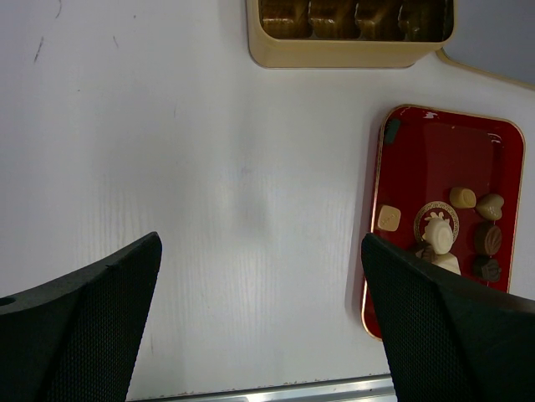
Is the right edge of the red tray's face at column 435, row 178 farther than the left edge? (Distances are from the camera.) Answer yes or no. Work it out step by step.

Normal (right, down, forward): x=0.16, y=0.03, z=-0.99
Result: Yes

